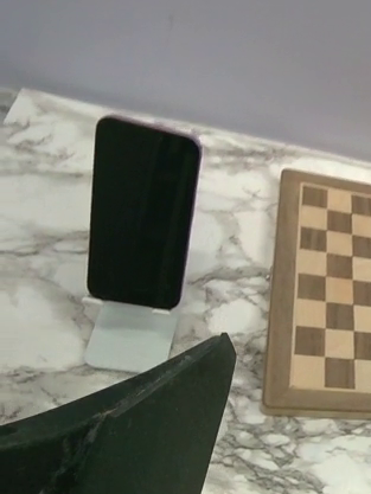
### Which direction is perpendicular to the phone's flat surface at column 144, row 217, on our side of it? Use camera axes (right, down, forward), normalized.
(-0.17, 0.34, -0.93)

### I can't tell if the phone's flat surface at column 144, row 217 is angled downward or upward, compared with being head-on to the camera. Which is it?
downward

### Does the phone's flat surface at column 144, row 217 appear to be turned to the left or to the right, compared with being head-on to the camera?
to the left

